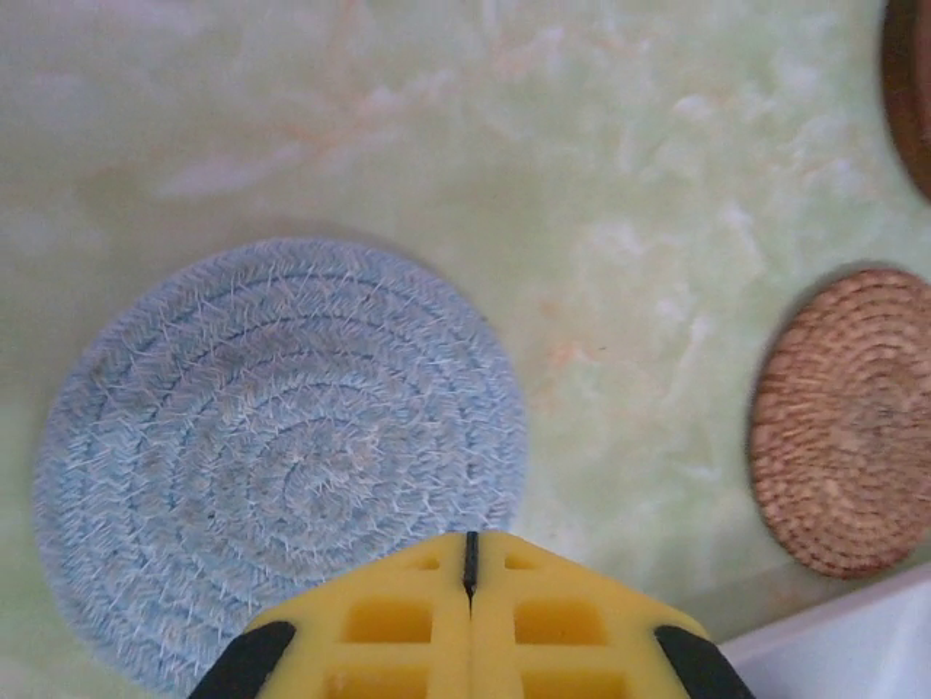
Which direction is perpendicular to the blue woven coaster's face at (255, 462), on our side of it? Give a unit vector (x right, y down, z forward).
(0.34, 0.09, -0.94)
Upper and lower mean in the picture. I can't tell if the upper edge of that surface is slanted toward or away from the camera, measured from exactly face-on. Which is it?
toward
